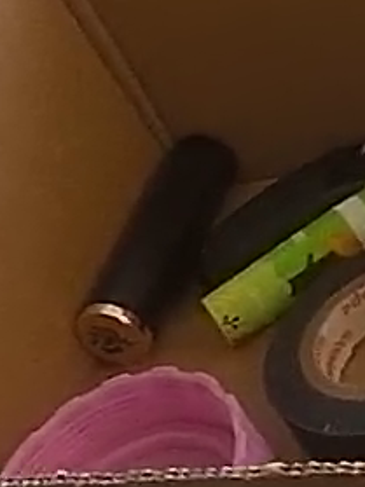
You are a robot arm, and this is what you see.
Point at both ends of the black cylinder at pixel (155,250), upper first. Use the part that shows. (213,136) and (98,365)
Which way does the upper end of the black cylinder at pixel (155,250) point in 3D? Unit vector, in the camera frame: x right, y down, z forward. x=0.34, y=-0.70, z=0.62
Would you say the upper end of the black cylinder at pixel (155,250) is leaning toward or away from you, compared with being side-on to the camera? away
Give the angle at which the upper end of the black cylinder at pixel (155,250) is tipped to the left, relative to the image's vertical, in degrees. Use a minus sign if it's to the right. -27
